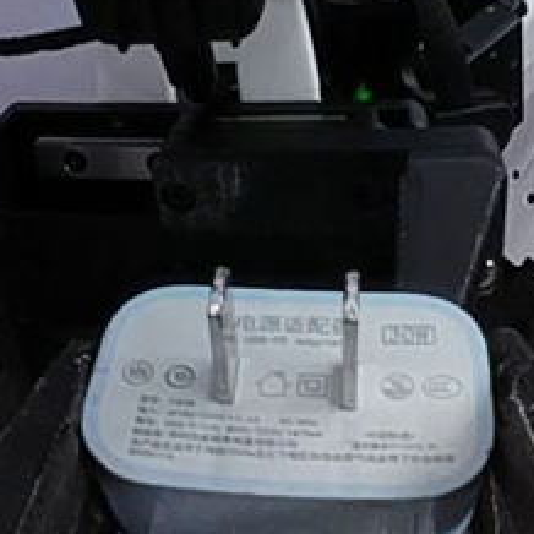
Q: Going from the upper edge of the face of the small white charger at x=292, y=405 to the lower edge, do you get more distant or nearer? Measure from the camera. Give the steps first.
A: Normal (right, down, forward): x=-0.02, y=-0.66, z=-0.75
Result: Nearer
